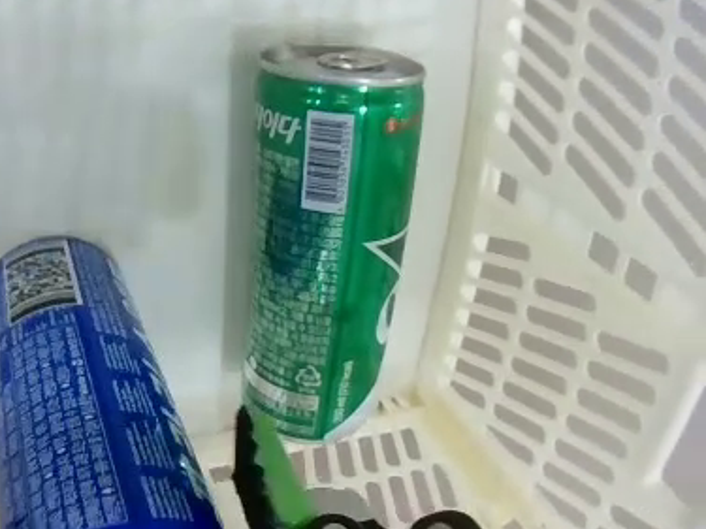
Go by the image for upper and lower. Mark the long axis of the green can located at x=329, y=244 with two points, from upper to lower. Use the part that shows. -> x=347, y=45 and x=300, y=442
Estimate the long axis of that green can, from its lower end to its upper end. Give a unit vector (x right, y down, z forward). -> [0.13, -0.89, -0.44]
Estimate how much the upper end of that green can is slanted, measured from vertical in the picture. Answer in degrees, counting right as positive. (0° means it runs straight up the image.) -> 7
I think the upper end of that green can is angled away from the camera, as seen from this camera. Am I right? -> Nope
